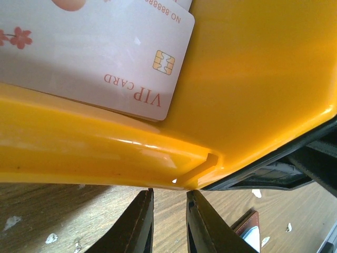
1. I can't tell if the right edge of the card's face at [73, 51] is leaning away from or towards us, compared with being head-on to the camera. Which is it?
away
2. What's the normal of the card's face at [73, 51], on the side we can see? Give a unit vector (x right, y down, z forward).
(0.58, 0.21, -0.78)
